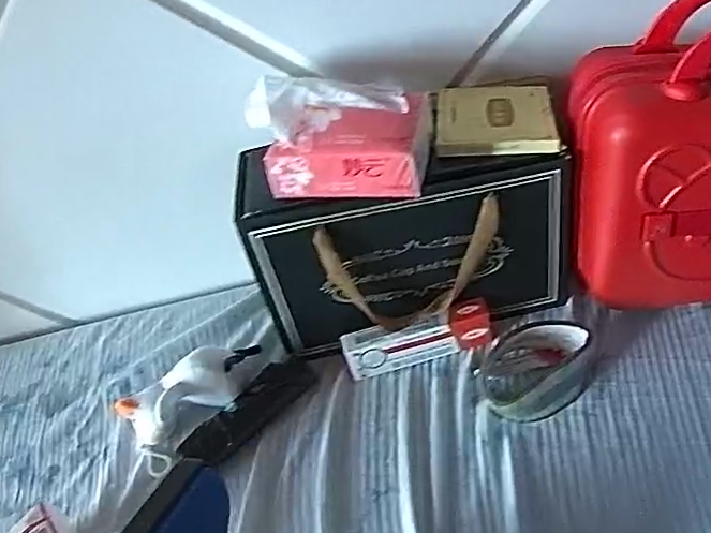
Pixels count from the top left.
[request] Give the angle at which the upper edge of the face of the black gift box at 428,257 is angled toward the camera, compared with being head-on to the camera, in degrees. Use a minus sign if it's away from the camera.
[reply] 42
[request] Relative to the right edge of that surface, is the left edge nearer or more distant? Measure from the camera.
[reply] nearer
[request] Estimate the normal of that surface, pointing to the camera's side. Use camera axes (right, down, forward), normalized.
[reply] (0.09, 0.67, -0.74)
